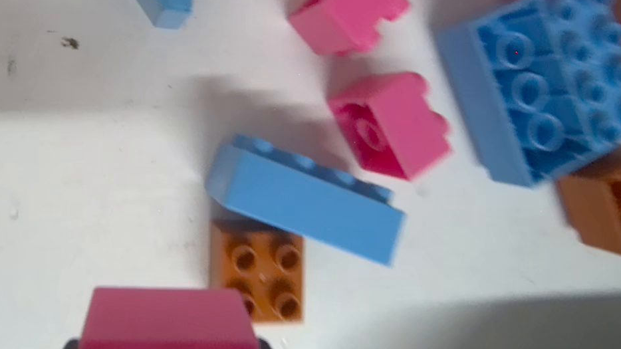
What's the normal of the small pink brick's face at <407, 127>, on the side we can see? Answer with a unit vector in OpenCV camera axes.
[0.40, 0.13, -0.91]

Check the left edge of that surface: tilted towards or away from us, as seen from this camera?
Towards us.

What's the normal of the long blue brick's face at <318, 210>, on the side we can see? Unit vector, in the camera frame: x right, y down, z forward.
[0.40, 0.16, -0.90]

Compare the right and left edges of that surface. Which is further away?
The right edge.

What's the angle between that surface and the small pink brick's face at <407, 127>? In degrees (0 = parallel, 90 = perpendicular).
2°.

